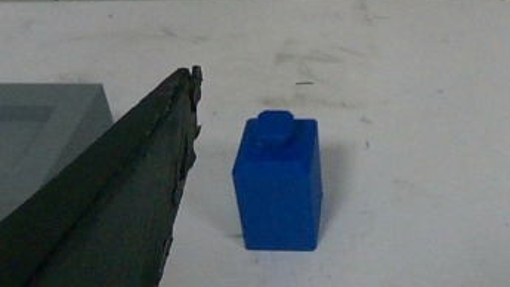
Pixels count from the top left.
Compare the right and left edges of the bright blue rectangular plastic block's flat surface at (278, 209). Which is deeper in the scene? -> Left.
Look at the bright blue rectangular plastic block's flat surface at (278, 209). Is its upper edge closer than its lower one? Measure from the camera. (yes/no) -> Yes.
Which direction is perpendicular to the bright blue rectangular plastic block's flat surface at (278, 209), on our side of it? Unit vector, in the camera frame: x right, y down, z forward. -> (-0.15, 0.73, -0.67)
